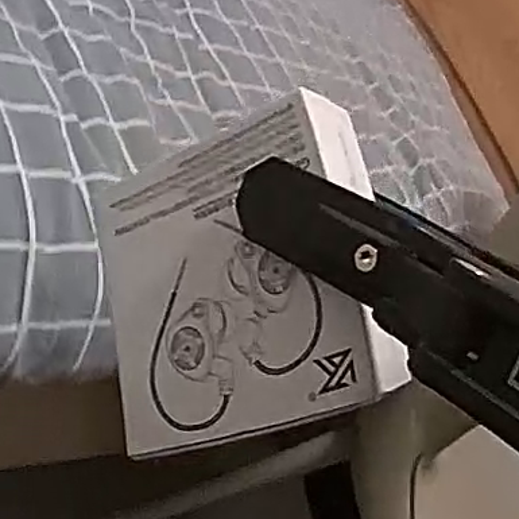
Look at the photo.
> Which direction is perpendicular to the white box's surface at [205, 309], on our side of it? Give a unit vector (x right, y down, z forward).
[-0.37, 0.00, -0.93]
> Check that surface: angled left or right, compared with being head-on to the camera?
left
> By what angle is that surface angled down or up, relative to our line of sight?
down by 3°
